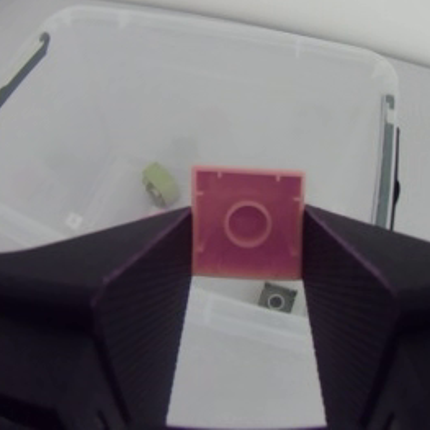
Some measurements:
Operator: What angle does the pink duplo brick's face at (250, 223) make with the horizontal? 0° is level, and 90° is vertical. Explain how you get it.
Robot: Normal (right, down, forward): (-0.09, 0.21, -0.97)
Up: (-0.08, -0.43, -0.90)
Result: 38°
